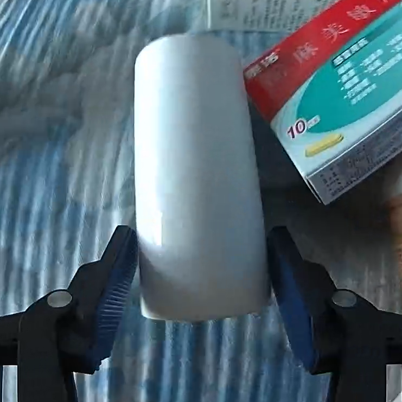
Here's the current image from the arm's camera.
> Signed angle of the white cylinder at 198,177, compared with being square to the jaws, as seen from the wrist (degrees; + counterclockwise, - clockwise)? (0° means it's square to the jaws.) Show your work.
Ends: upper 187,33; lower 209,321
Axis, lower to upper (right, down, forward): x=-0.08, y=-0.99, z=0.15
Fingers: x=0.00, y=-0.41, z=0.91
Result: 5
